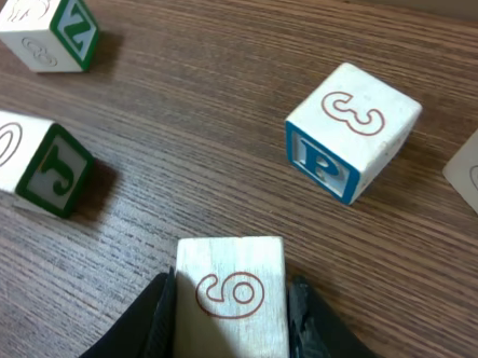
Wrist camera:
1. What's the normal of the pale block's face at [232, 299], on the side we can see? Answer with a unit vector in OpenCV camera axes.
(-0.05, -0.40, -0.92)
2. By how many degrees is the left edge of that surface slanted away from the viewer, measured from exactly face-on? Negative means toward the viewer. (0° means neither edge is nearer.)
4
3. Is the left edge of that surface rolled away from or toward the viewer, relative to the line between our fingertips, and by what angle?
away by 4 deg
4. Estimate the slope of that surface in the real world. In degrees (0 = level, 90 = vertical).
5 deg
